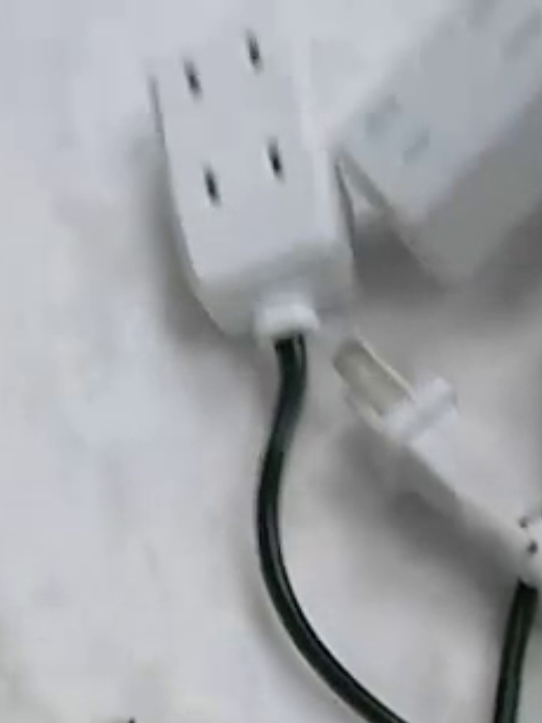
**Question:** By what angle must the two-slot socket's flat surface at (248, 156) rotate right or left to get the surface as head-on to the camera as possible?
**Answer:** Turn it right by 16°

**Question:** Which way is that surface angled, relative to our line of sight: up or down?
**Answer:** Up

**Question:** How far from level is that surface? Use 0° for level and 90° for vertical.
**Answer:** 1°

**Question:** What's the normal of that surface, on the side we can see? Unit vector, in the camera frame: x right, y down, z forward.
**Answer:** x=-0.23, y=-0.30, z=-0.93

